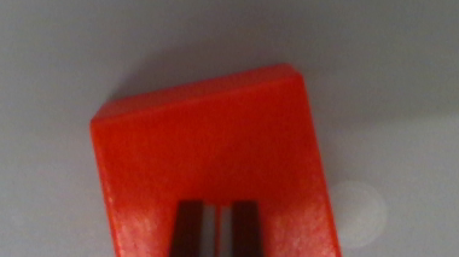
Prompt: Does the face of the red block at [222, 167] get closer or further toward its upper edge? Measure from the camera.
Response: Closer

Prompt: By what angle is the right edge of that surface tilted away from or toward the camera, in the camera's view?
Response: 3° away

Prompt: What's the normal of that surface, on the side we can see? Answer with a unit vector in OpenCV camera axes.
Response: (0.06, 0.16, -0.98)

